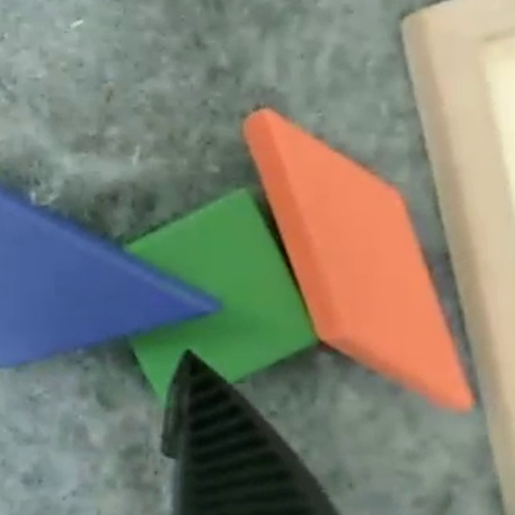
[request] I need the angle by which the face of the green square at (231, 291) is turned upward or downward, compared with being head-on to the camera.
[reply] 4 deg down
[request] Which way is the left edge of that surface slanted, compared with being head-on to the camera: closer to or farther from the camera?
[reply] closer
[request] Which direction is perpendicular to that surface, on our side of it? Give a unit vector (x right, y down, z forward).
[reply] (0.23, 0.02, -0.97)
